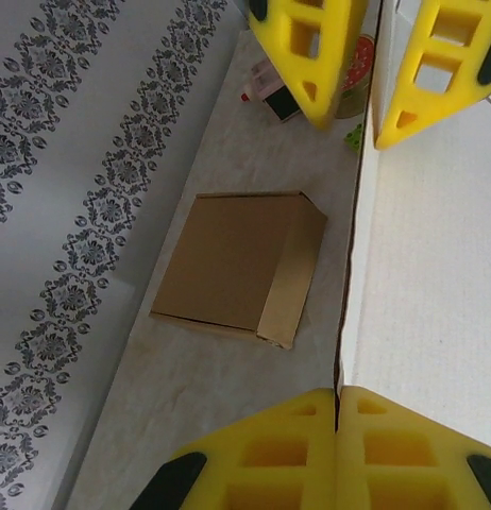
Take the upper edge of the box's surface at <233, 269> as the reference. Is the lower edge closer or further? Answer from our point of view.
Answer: closer
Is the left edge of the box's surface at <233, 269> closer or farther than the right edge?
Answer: farther
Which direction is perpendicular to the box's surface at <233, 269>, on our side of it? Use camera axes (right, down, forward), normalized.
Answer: (-0.59, -0.41, -0.69)
